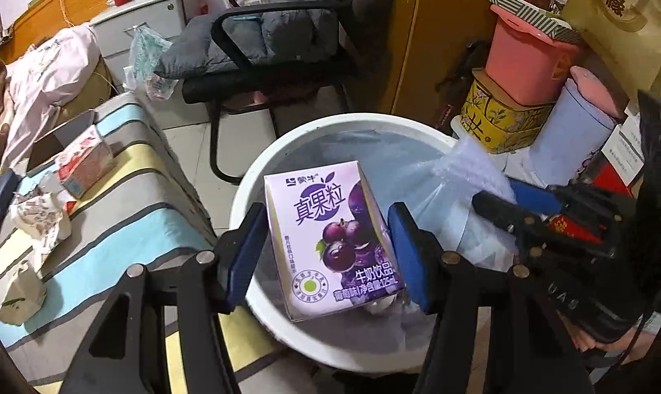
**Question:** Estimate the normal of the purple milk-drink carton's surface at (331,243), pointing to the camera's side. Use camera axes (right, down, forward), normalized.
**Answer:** [0.07, -0.44, -0.90]

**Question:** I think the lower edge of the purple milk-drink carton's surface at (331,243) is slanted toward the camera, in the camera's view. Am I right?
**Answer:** Yes

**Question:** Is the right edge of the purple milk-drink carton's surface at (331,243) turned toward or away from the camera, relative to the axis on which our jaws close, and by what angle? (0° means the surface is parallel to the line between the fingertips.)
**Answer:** 2° away from the camera

